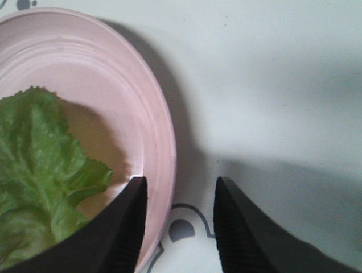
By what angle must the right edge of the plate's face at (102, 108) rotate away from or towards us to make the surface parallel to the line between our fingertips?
turn it 18 deg away from us
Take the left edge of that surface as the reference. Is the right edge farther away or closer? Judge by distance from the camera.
closer
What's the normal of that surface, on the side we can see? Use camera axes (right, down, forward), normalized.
[-0.29, -0.03, -0.96]
